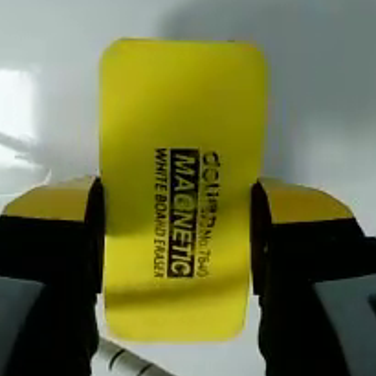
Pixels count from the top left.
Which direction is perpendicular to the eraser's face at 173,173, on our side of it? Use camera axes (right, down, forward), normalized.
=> [0.05, 0.26, -0.96]
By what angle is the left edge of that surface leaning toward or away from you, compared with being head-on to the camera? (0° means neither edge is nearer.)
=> 1 degree toward me
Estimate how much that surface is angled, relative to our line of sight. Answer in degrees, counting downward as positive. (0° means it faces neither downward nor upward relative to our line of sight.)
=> 13
